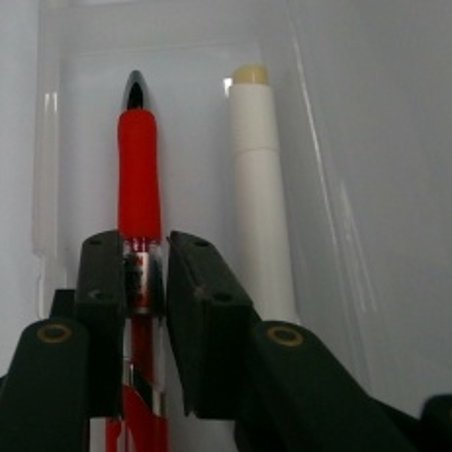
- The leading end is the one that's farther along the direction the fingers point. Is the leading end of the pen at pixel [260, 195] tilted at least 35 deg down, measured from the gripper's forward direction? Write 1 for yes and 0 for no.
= 0
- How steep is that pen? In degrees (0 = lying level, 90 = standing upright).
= 3 deg
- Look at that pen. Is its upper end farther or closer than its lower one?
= farther
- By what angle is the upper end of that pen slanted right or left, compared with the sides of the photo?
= left by 5 deg
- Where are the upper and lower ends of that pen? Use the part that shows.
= [250, 64] and [270, 322]
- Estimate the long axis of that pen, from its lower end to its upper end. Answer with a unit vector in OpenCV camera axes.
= x=-0.05, y=-0.96, z=0.28
